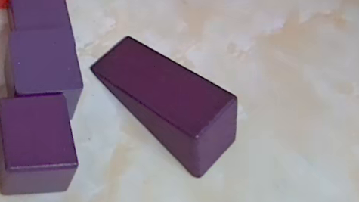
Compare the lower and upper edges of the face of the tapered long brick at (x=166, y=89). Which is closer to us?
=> The lower edge
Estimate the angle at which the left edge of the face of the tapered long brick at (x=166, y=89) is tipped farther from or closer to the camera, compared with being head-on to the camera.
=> 5° farther from the camera
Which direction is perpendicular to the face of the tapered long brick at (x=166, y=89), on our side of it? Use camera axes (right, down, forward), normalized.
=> (-0.06, -0.55, -0.84)
